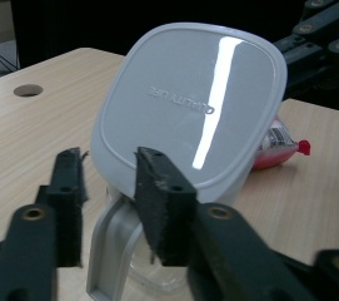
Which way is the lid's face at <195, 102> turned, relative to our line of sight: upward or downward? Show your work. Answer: Normal (right, down, forward): [-0.07, -0.32, -0.94]
Result: up
